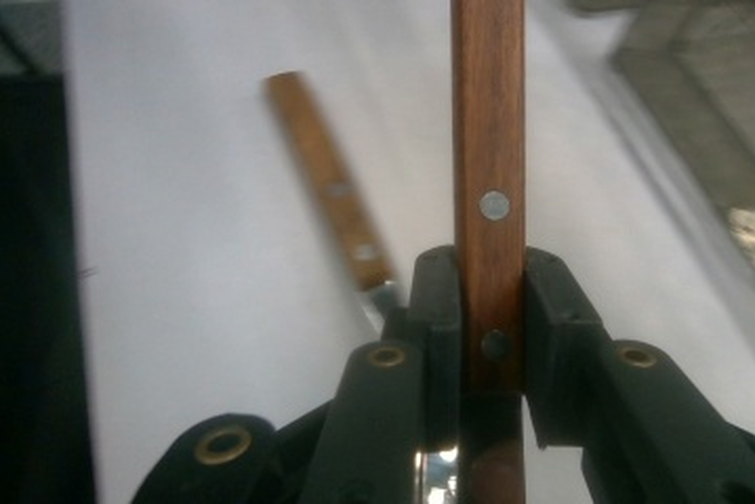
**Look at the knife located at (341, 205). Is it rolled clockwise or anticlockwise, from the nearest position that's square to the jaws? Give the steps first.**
Ends: upper (280, 73); lower (396, 325)
Axis, lower to upper (right, down, forward): x=-0.39, y=-0.83, z=0.39
Fingers: x=0.13, y=-0.29, z=0.95
Result: Anticlockwise

